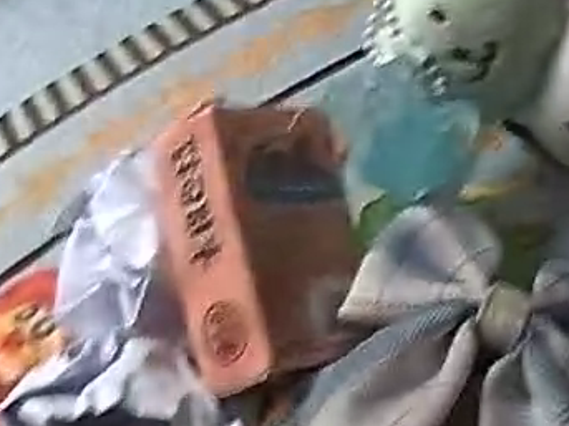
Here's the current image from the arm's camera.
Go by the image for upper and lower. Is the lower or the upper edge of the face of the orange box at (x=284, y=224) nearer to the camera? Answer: Lower
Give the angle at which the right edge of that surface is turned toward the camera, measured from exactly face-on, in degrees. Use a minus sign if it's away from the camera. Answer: -50
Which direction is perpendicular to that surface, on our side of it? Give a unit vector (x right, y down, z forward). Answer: x=0.72, y=-0.33, z=-0.61
